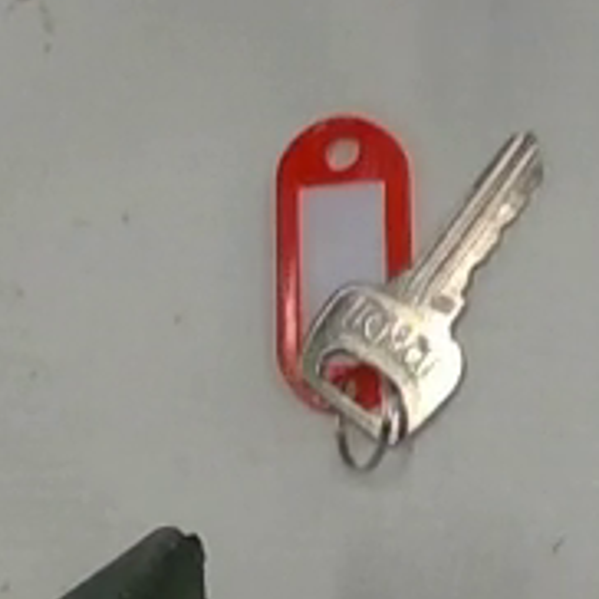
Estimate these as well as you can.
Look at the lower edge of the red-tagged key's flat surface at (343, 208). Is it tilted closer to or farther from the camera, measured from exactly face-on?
closer
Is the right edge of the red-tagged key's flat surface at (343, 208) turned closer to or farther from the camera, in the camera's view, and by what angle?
closer by 22°
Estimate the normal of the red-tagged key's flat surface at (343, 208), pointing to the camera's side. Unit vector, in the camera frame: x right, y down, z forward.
x=-0.38, y=-0.23, z=-0.89
